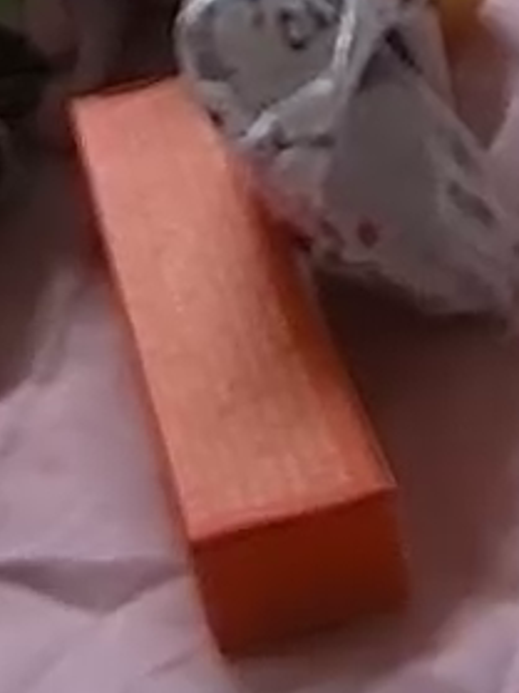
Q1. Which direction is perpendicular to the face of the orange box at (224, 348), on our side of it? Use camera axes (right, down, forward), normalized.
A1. (-0.12, -0.70, -0.71)

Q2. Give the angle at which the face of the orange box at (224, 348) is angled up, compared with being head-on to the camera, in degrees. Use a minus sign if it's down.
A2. 45

